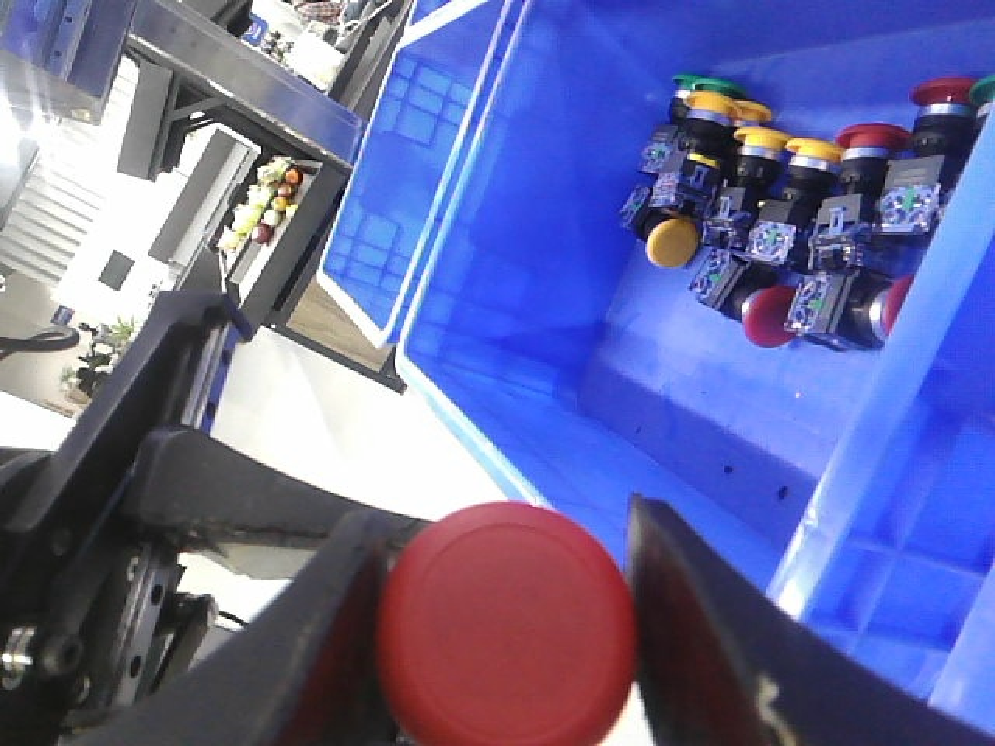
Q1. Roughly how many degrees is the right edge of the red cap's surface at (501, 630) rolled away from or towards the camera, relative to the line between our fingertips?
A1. Away from the camera by 6 degrees

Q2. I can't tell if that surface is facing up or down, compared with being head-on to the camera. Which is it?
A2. Up

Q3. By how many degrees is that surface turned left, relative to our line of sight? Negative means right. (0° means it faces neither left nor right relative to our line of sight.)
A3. -5

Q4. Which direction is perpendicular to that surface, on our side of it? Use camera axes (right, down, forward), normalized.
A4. x=0.08, y=-0.45, z=-0.89

